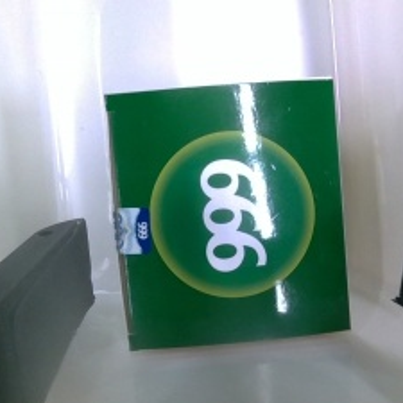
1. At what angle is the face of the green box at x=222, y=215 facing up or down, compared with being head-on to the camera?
3° down
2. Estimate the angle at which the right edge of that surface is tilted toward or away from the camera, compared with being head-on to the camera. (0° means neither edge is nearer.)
3° away
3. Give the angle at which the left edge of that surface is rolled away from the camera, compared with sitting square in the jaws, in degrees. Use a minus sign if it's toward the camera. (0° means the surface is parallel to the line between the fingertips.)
-1
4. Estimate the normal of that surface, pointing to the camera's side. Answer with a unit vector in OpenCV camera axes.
[0.00, 0.01, -1.00]
